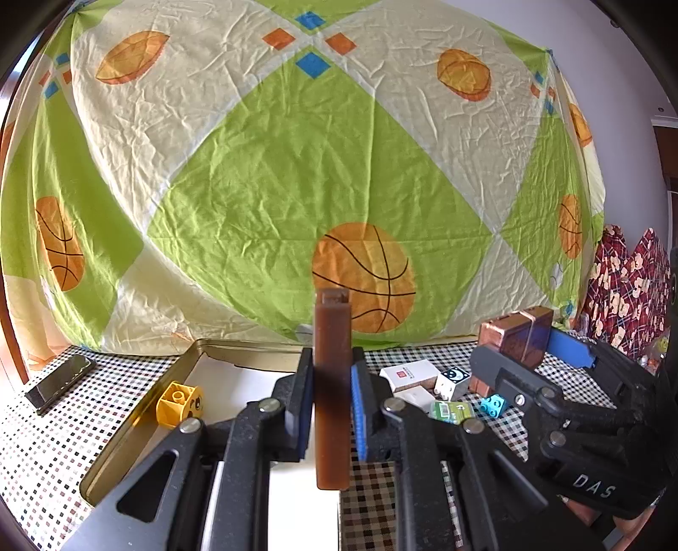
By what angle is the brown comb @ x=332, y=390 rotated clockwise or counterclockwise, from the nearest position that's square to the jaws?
CCW by 2 deg
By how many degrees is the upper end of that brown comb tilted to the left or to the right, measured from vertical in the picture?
left by 1 deg
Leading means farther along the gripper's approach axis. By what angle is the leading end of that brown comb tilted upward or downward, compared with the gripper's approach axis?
up by 72 deg
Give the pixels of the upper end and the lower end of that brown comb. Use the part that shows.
x=330, y=288 and x=335, y=491
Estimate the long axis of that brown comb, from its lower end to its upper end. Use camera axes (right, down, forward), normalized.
(-0.02, -0.99, 0.11)
